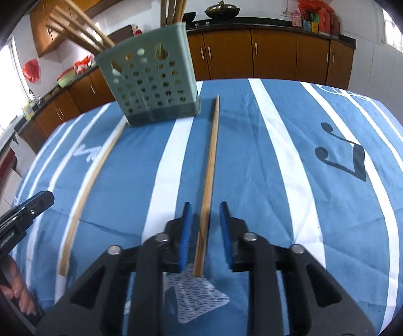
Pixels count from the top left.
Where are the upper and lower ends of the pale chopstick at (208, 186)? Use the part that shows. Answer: (218, 95) and (197, 277)
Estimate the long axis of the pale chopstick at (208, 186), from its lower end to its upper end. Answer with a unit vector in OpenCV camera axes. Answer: (0.12, -0.79, 0.60)
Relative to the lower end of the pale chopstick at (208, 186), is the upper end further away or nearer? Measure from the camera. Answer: Further away.
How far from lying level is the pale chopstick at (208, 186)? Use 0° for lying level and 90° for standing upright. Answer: 1°.
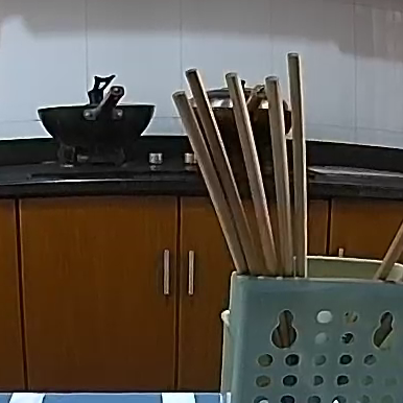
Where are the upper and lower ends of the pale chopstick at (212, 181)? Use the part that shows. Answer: (177, 90) and (244, 273)
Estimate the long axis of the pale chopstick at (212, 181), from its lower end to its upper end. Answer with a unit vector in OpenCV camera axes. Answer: (-0.31, -0.86, -0.40)
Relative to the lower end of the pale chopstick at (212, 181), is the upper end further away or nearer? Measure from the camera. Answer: Nearer.
